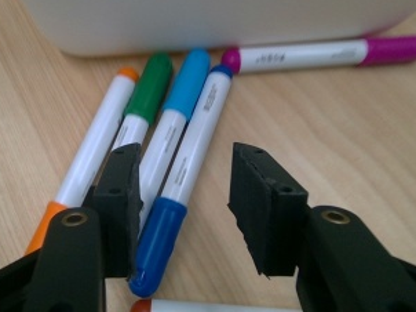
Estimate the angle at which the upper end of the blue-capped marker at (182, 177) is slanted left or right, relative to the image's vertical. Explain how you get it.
Ends: upper (224, 65); lower (136, 294)
Result: 21 degrees right
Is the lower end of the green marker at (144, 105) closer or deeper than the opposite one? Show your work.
Ends: lower (121, 153); upper (167, 55)
Axis, upper to lower (right, down, forward): [-0.32, 0.88, -0.34]
Result: Closer
